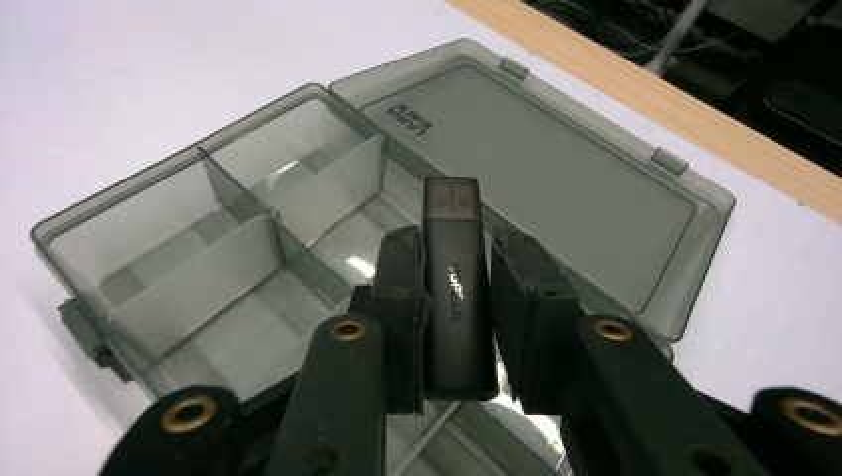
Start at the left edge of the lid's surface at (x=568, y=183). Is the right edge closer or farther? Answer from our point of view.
Farther.
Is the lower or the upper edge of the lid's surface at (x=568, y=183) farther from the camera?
The upper edge.
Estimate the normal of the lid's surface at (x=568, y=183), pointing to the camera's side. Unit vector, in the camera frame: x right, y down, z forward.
(0.14, -0.55, -0.83)
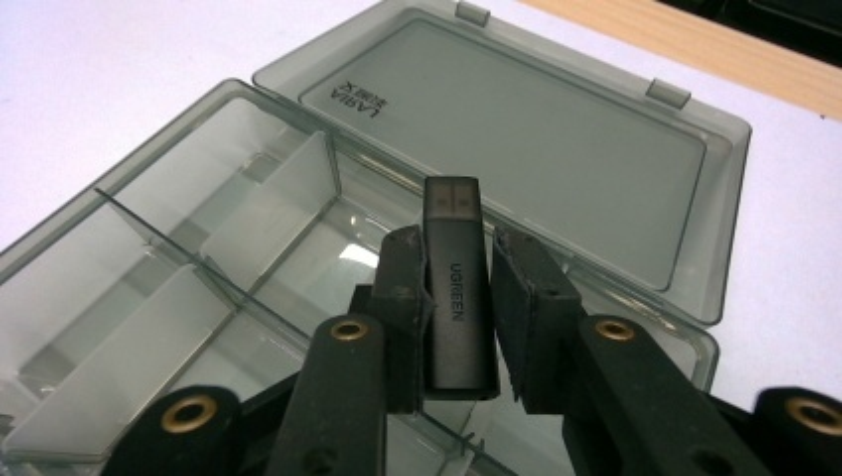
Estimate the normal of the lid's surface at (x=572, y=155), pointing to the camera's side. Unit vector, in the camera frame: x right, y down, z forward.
(0.05, -0.49, -0.87)
